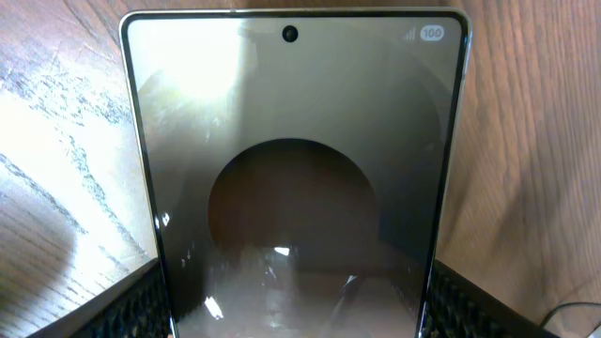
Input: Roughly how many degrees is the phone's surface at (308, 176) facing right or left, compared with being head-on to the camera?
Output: 0 deg
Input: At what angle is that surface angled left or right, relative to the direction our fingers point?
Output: left by 1 deg
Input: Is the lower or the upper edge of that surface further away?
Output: lower
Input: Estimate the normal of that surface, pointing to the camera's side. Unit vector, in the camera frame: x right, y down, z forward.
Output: [-0.02, 0.31, -0.95]
